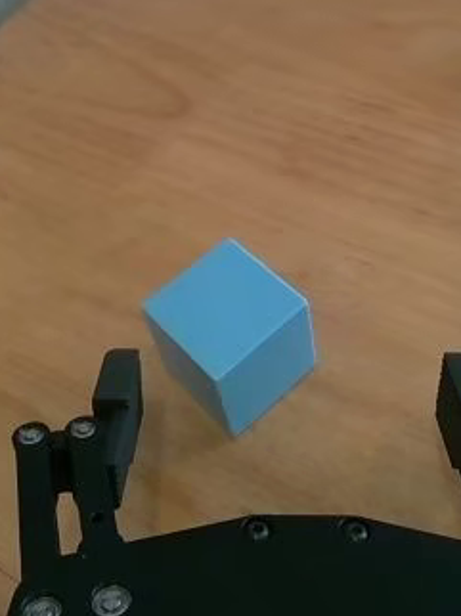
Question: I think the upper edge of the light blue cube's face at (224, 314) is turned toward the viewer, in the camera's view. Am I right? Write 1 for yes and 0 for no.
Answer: 0

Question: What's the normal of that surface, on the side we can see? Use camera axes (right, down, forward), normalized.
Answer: x=-0.14, y=-0.54, z=-0.83

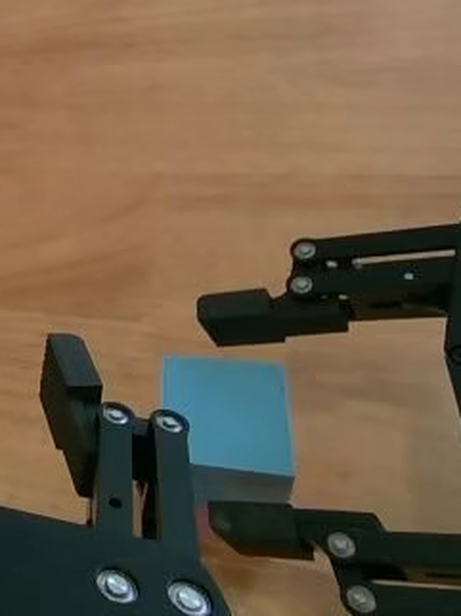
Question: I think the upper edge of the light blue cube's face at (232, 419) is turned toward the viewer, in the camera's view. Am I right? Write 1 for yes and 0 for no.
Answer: 0

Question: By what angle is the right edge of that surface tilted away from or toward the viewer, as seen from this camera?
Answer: 3° away from the viewer.

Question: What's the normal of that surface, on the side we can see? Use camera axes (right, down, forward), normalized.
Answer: x=0.04, y=-0.57, z=-0.82

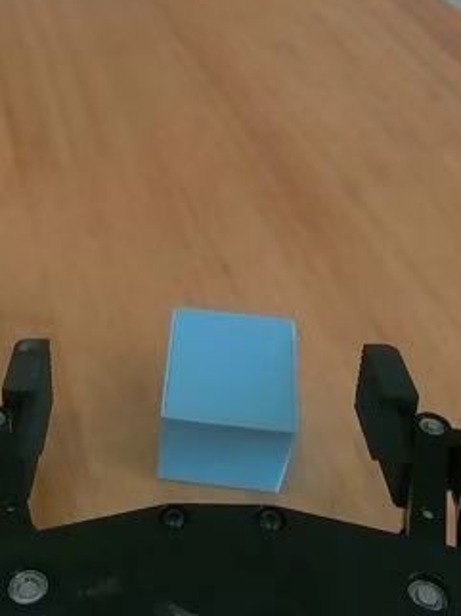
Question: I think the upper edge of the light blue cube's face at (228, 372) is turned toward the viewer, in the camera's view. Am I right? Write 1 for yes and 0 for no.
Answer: 0

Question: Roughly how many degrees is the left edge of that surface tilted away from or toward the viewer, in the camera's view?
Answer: 6° toward the viewer.

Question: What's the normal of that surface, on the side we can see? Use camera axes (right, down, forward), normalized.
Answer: x=0.09, y=-0.59, z=-0.80

